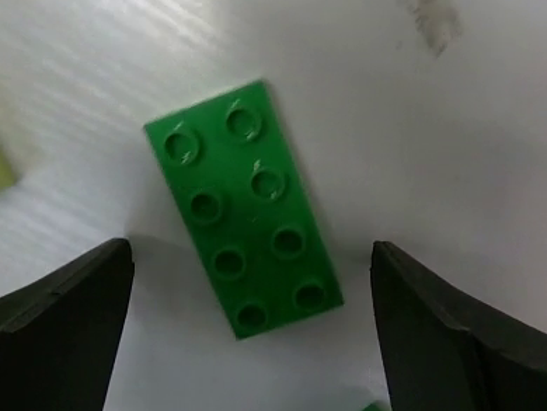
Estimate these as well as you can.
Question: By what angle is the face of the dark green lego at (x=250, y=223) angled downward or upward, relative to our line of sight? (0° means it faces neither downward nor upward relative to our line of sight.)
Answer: 17° down

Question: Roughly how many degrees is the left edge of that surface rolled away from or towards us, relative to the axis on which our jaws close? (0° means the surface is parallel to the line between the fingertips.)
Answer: 0°

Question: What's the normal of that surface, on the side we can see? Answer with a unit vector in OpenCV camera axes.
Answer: [0.00, 0.26, -0.97]

